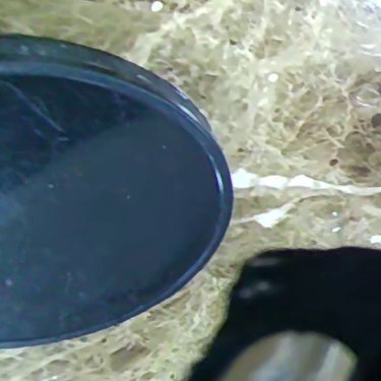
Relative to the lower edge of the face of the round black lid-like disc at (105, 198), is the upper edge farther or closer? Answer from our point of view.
Closer
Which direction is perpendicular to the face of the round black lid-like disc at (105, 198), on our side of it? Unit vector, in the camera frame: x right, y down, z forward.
[0.13, 0.52, -0.84]
